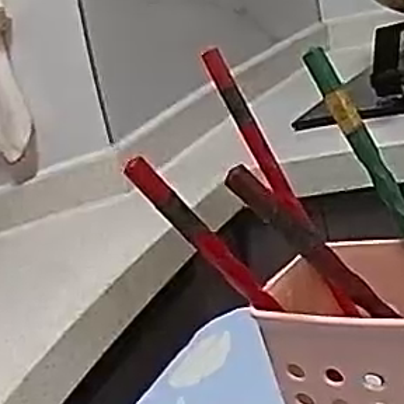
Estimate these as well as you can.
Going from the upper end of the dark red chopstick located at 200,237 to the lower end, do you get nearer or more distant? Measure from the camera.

More distant.

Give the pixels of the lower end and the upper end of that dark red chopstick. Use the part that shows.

276,315 and 127,159

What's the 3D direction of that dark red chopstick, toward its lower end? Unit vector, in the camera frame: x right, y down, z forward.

[0.67, 0.70, 0.26]

